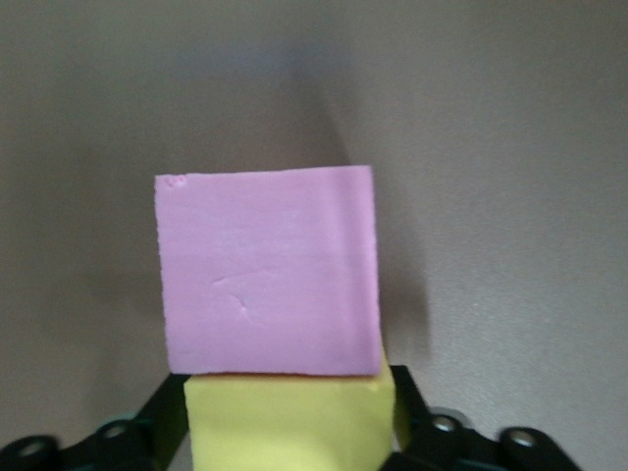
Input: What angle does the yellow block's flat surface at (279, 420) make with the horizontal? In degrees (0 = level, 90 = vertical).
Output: 3 degrees
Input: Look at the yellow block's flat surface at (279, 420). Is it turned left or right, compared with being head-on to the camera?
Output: left
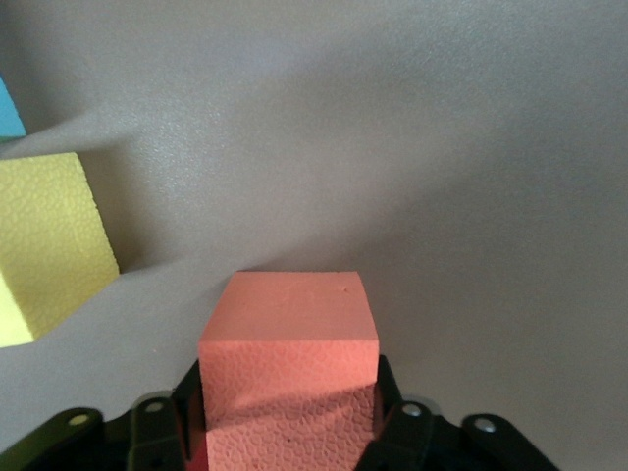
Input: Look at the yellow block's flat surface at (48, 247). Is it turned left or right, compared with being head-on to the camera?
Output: right
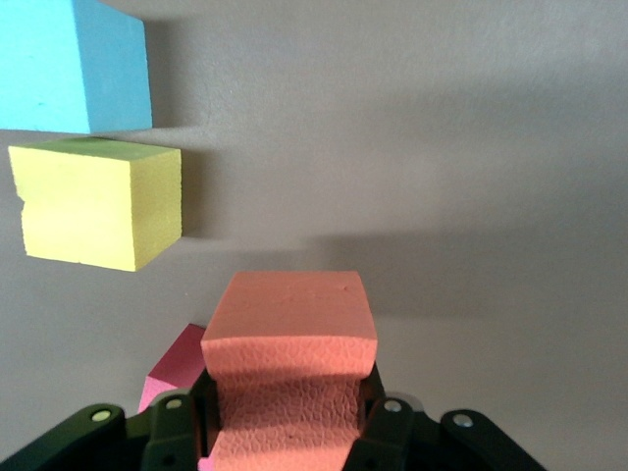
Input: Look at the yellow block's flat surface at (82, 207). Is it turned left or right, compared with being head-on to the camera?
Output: left
